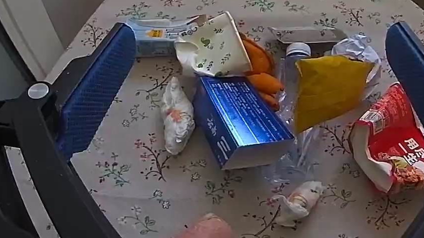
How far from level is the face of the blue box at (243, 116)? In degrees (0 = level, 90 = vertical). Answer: 24°
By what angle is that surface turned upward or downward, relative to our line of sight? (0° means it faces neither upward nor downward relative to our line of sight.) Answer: 48° up
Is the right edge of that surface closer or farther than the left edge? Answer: farther
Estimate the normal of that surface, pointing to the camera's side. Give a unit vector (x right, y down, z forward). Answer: [0.15, -0.72, -0.68]
